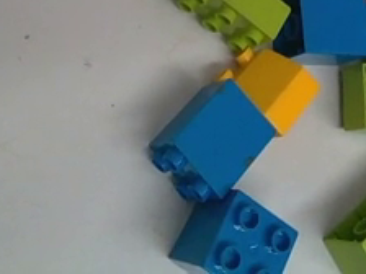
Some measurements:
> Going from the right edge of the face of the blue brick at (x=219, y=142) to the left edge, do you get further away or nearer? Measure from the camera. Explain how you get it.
Normal (right, down, forward): x=0.34, y=-0.07, z=-0.94
Result: Nearer.
